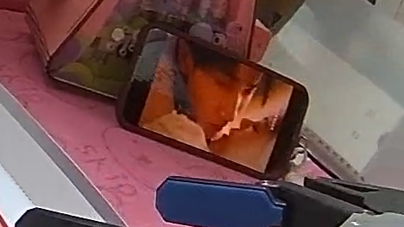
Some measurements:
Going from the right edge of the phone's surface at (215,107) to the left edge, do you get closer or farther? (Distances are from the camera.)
closer
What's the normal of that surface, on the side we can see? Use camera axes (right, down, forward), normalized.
(0.40, 0.18, -0.90)
